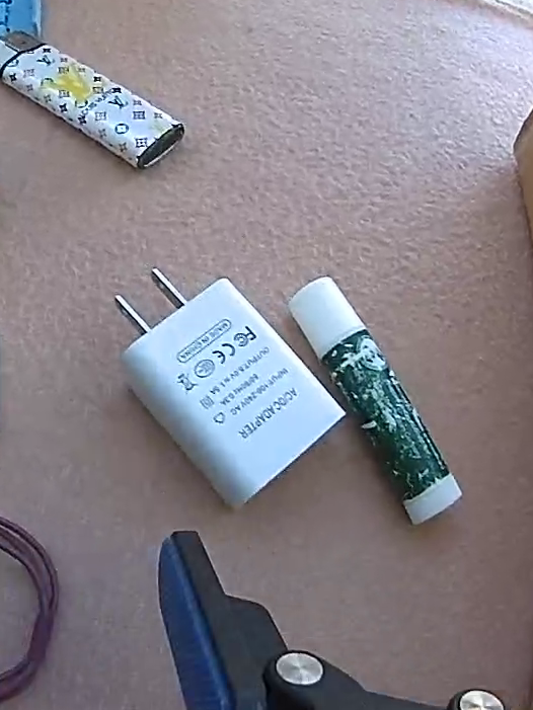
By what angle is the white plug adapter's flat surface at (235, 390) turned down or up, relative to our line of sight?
up by 19°
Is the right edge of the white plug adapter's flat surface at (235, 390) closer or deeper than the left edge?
deeper
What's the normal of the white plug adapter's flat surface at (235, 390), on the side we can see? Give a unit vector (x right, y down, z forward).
(0.20, -0.37, -0.91)
